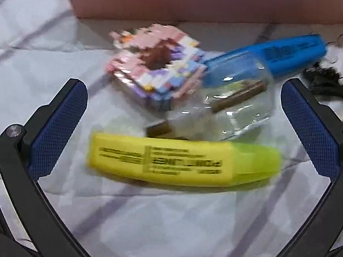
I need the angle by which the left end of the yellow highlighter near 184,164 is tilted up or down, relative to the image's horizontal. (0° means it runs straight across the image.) 3 deg up
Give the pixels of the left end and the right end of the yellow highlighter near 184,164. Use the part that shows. 87,150 and 282,162
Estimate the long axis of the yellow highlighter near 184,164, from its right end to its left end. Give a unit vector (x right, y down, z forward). x=-1.00, y=-0.09, z=0.00
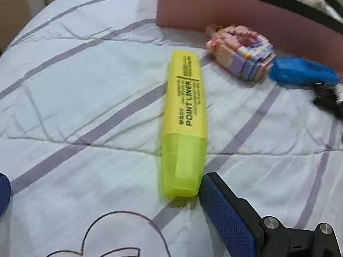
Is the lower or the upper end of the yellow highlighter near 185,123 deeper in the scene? the upper end
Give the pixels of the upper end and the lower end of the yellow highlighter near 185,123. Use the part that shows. 184,50 and 181,196
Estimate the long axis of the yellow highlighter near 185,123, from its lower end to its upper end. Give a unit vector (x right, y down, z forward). x=0.05, y=-0.82, z=0.56
